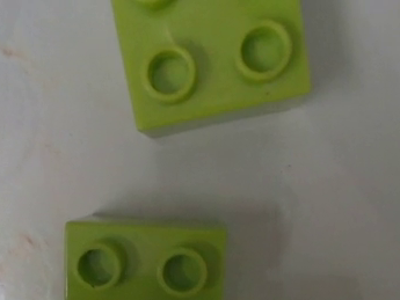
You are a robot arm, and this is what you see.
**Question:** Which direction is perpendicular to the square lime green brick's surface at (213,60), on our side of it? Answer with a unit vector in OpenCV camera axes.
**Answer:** (-0.07, -0.03, -1.00)

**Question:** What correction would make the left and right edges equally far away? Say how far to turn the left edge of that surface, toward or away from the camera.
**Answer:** turn it 3° toward the camera

